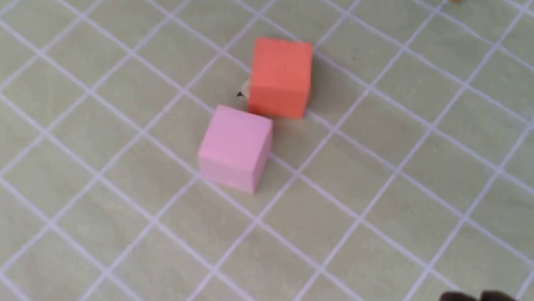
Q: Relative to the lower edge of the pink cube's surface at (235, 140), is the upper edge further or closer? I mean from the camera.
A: Further
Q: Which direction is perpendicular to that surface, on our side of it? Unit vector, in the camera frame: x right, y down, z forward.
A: (-0.01, -0.43, -0.90)
